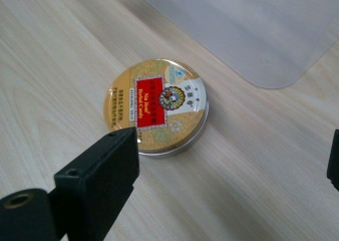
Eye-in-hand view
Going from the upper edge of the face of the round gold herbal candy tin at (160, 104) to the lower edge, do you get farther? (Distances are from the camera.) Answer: No.
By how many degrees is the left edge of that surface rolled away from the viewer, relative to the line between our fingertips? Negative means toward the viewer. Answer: 3
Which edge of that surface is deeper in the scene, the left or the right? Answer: Left.
